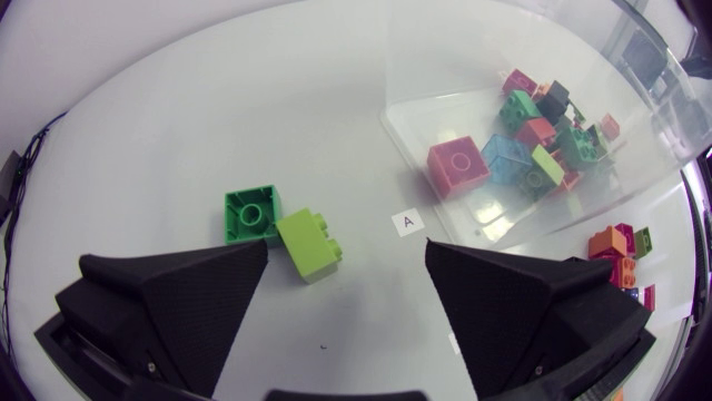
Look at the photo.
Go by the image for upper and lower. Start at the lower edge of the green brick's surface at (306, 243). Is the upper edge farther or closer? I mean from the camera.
farther
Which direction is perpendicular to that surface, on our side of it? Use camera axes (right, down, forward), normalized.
(0.13, -0.43, -0.89)
